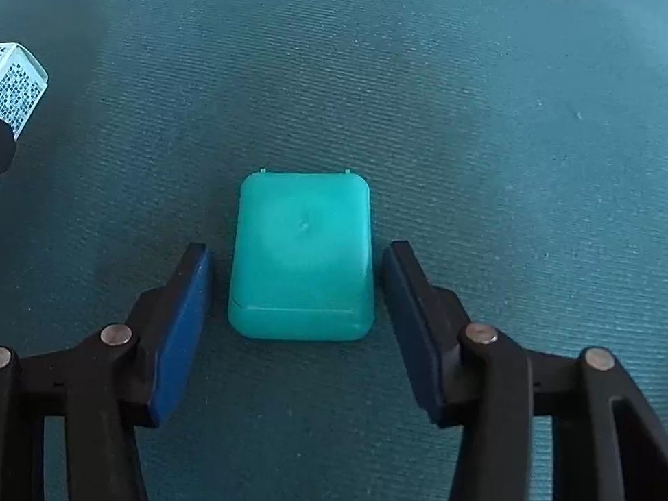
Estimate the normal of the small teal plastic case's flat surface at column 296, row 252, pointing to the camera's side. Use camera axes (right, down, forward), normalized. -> [0.04, -0.32, -0.95]
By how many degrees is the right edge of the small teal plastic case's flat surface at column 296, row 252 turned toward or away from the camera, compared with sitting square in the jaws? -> Toward by 3 degrees
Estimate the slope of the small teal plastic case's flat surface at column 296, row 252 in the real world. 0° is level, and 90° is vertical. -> 5 degrees
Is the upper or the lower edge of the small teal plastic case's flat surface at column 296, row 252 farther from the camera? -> Upper
